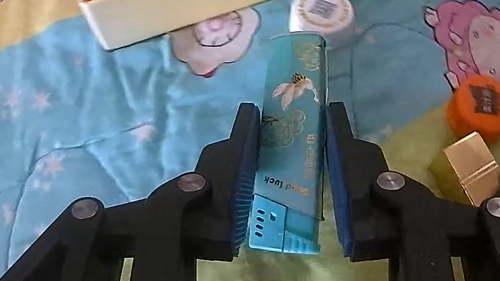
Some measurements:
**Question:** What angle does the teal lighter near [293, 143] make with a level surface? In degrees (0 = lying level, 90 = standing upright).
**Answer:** 8°

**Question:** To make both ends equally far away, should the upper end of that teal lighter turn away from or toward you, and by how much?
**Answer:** turn it 16° toward me

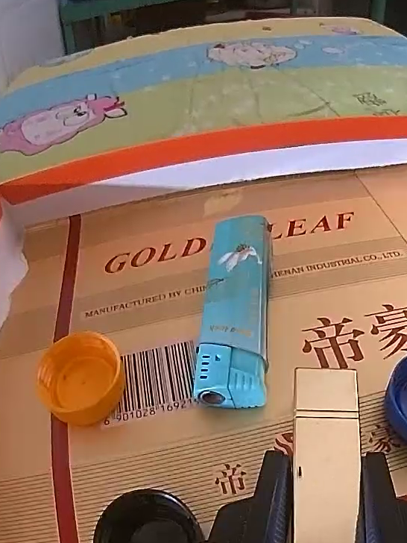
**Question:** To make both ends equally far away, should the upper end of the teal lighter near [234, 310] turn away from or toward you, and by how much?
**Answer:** turn it 43° toward me

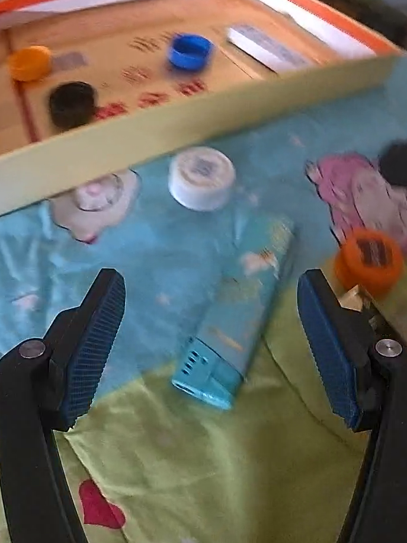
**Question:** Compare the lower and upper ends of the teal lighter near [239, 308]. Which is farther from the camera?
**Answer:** upper

